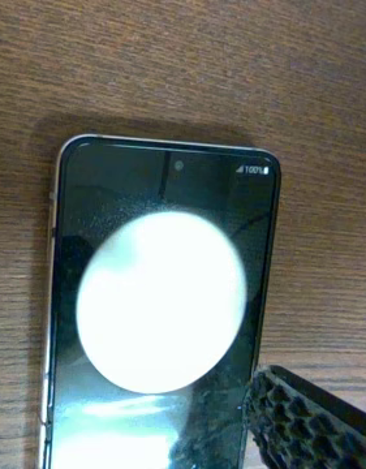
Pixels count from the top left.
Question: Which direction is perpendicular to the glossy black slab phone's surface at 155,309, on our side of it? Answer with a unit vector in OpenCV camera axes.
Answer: [0.48, 0.14, -0.86]

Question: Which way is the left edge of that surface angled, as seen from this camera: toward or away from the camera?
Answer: Toward

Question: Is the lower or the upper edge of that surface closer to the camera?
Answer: Upper

